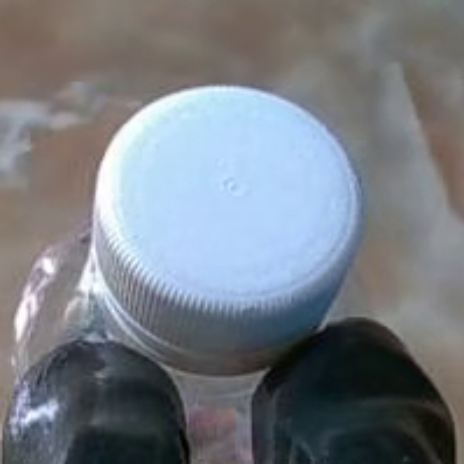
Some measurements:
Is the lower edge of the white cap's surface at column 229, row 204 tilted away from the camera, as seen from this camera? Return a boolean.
False
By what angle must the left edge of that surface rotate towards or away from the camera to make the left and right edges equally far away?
Turn it 6 deg away from the camera
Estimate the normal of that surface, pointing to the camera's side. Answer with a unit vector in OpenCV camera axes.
x=0.09, y=-0.52, z=-0.85
